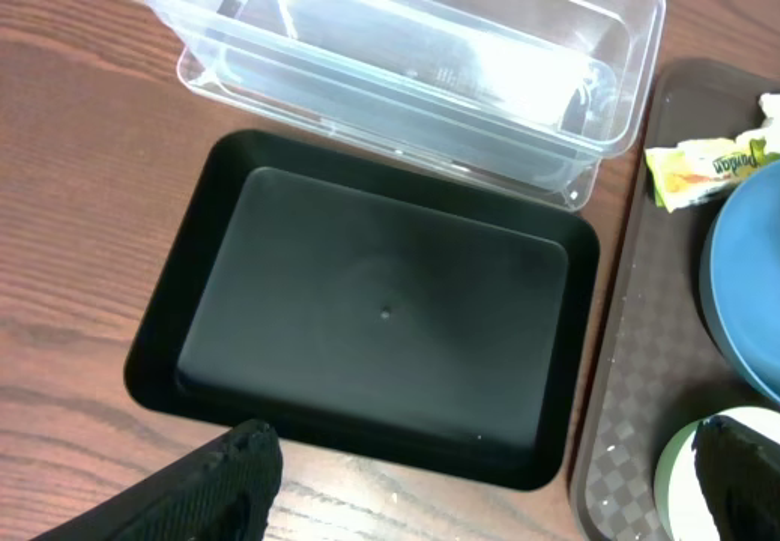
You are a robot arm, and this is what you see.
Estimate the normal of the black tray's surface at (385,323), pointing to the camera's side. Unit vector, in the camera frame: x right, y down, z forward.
(-0.05, -0.22, -0.97)
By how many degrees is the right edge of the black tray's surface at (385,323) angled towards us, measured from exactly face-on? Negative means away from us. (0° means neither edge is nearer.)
3
